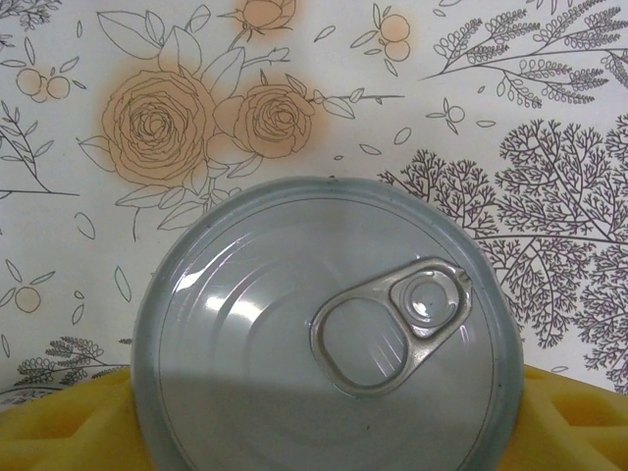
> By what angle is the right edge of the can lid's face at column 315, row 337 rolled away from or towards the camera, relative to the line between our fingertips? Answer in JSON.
{"direction": "towards", "degrees": 2}
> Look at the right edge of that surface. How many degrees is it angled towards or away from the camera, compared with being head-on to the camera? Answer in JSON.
{"direction": "towards", "degrees": 2}
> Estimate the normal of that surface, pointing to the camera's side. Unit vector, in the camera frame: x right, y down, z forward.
x=-0.04, y=-0.14, z=-0.99
